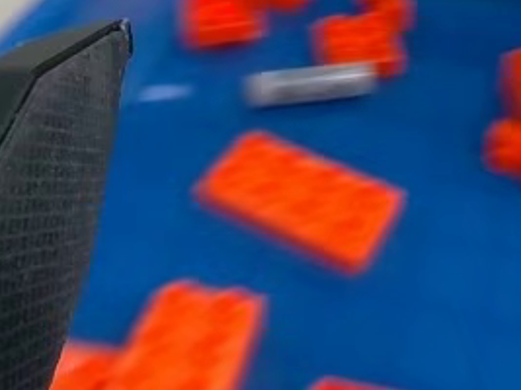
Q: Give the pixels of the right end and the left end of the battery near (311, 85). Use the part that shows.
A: (376, 77) and (244, 92)
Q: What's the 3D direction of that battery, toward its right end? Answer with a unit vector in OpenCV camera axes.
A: (0.99, -0.12, 0.06)
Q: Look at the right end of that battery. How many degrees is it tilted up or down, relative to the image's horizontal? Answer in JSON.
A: {"direction": "up", "degrees": 6}
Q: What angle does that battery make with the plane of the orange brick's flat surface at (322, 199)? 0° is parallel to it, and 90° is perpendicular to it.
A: 4°.
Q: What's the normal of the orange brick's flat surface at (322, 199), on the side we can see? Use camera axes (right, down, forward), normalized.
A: (-0.09, -0.62, -0.78)
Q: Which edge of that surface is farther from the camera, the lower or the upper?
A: Upper.
